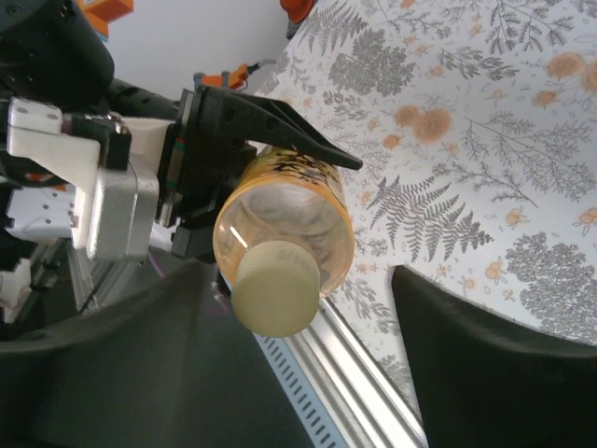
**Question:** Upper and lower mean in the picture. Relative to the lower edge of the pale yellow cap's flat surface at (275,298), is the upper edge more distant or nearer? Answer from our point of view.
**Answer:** nearer

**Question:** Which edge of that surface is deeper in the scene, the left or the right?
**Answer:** left

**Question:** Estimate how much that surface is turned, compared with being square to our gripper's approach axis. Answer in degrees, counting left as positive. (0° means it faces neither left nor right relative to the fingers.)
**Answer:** 7

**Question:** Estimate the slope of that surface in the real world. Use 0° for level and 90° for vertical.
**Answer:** 45 degrees

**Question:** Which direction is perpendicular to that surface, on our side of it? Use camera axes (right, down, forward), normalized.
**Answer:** [-0.10, 0.27, -0.96]

